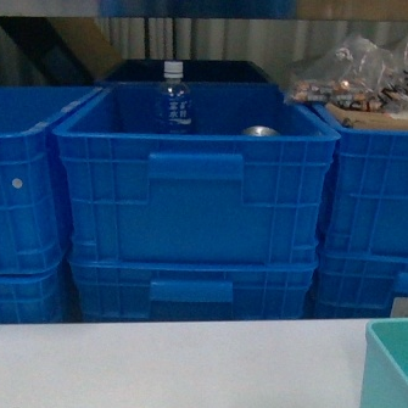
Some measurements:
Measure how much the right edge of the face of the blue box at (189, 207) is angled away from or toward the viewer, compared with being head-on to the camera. 0°
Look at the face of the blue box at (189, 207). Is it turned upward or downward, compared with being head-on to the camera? down
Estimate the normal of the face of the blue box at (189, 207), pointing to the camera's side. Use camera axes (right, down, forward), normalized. x=0.02, y=0.37, z=-0.93
